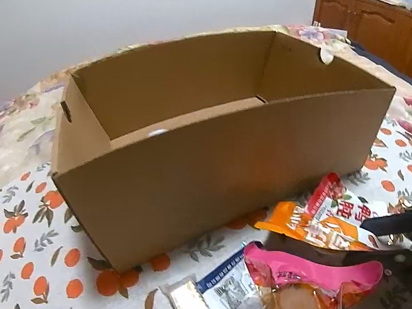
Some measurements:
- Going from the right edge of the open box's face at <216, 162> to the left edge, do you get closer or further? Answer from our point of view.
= Closer
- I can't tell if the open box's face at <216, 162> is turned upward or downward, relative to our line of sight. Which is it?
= Downward
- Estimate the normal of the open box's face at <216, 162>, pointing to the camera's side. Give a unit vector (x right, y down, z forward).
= x=0.40, y=0.57, z=-0.72
